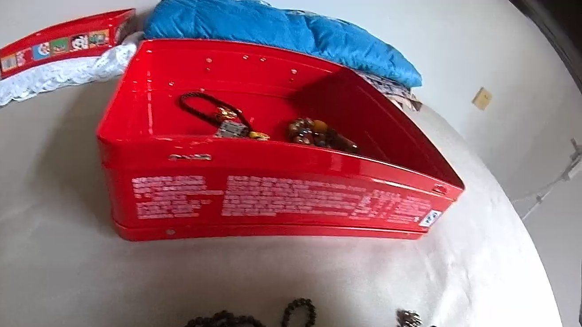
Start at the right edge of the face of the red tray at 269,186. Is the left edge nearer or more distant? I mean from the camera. Nearer.
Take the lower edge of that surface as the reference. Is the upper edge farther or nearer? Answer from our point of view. Nearer.
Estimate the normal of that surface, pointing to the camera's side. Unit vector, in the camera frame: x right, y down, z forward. x=0.29, y=0.60, z=-0.74
